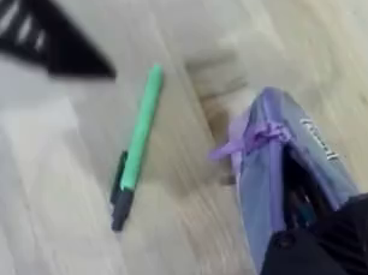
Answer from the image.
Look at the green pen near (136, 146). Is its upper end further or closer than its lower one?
further

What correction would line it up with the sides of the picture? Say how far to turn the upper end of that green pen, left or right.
turn it left by 16 degrees

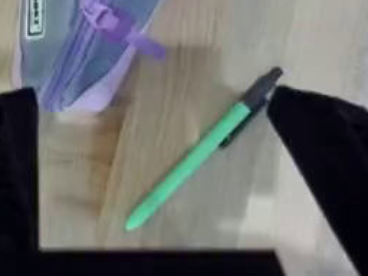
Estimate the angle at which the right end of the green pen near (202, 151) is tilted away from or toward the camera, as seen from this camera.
away by 3 degrees

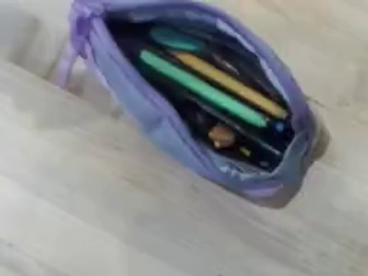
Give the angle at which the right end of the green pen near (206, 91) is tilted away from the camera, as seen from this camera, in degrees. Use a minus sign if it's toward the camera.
-22

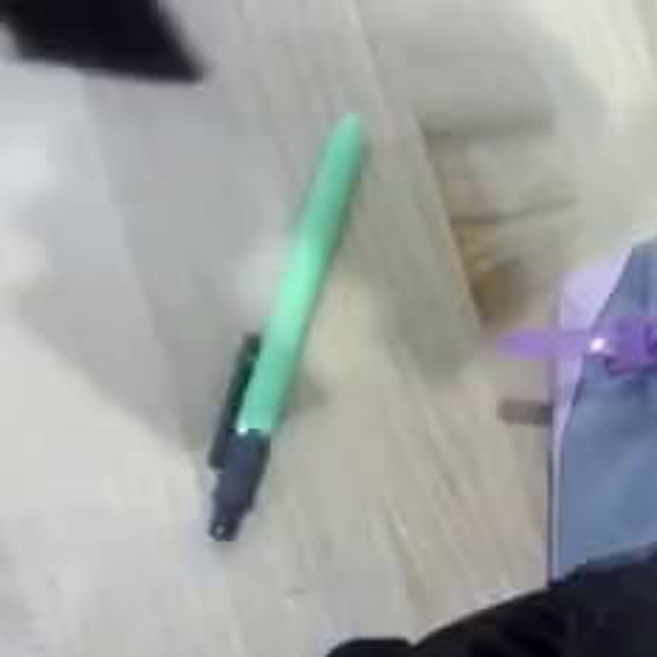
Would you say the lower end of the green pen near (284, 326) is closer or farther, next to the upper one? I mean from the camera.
closer

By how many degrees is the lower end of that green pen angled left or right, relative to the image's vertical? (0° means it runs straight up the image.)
left by 20 degrees

